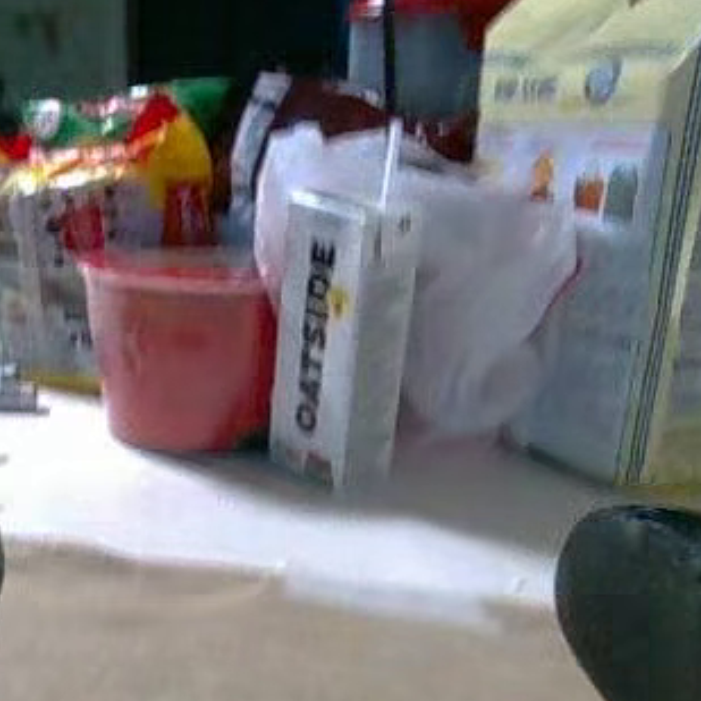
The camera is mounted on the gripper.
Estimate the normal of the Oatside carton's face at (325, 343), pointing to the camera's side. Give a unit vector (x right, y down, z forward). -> (-0.68, 0.16, -0.71)
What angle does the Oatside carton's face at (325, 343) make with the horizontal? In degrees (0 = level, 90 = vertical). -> 87°
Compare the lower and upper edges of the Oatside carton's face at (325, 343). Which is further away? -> The lower edge
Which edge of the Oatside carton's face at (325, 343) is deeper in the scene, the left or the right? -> The left edge
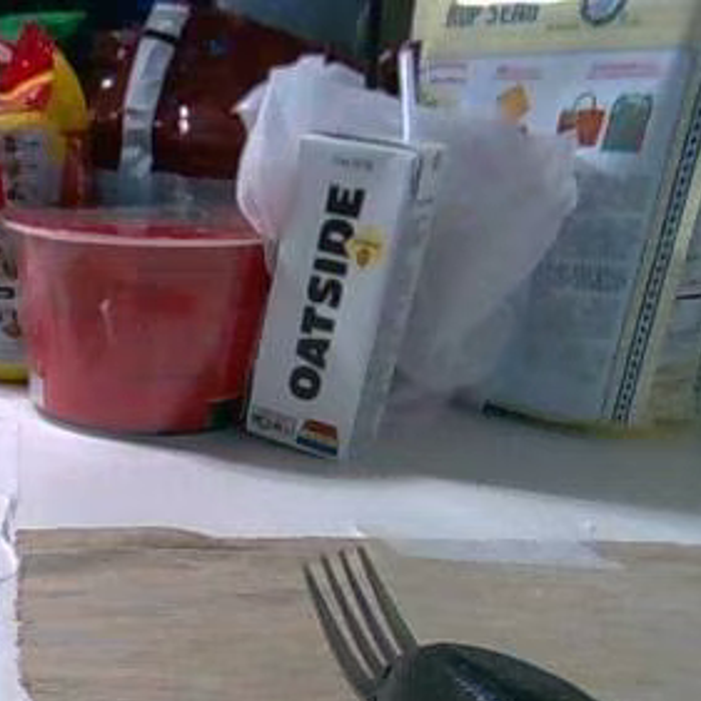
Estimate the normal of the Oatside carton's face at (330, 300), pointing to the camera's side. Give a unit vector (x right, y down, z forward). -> (-0.39, 0.19, -0.90)
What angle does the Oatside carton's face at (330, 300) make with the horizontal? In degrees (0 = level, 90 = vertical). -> 88°
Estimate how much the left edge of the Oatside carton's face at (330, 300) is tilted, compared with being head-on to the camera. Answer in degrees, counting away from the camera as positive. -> 24
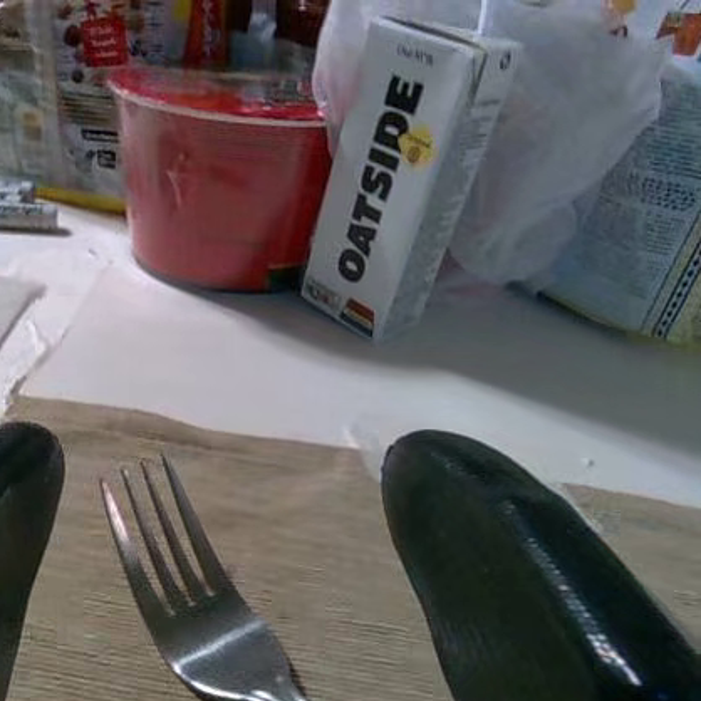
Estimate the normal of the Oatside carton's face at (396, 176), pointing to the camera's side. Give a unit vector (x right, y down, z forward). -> (-0.57, 0.33, -0.76)
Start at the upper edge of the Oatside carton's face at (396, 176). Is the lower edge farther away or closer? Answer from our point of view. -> Farther away
